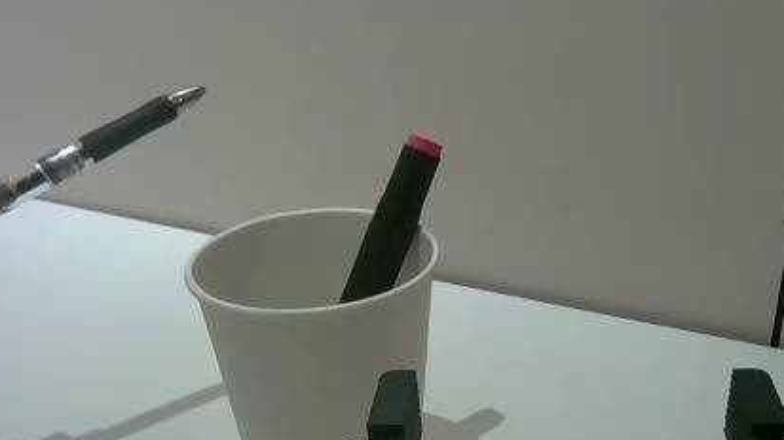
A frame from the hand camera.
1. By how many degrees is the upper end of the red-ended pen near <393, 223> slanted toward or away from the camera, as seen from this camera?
6 degrees toward.
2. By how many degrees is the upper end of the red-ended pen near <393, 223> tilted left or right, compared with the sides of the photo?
23 degrees right.
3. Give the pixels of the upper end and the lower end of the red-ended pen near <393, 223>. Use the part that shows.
<429, 139> and <358, 308>
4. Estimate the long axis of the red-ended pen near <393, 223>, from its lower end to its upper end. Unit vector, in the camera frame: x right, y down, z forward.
x=0.38, y=-0.92, z=-0.10
